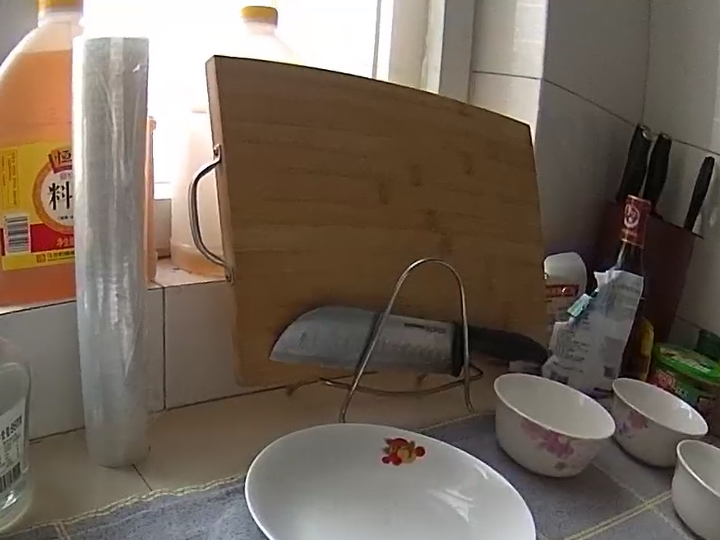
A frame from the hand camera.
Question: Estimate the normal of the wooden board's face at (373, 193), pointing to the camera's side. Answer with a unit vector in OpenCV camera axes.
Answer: (0.62, -0.07, -0.78)

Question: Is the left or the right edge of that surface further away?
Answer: right

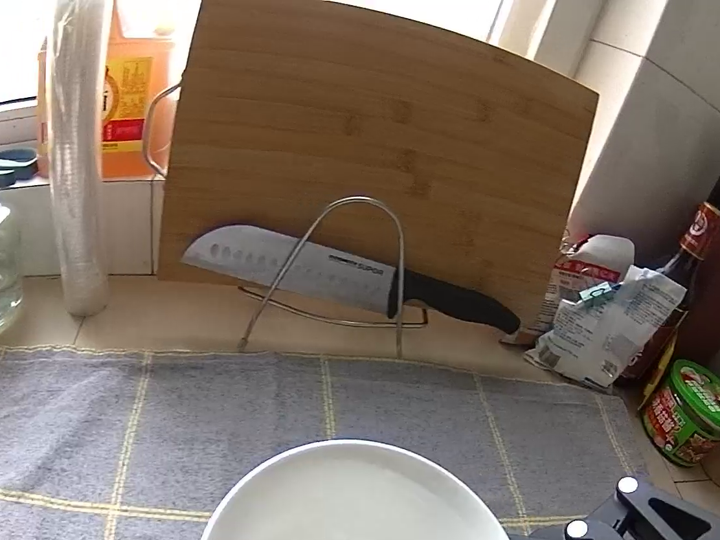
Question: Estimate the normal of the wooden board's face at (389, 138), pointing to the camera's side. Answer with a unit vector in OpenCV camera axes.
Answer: (0.19, 0.24, -0.95)

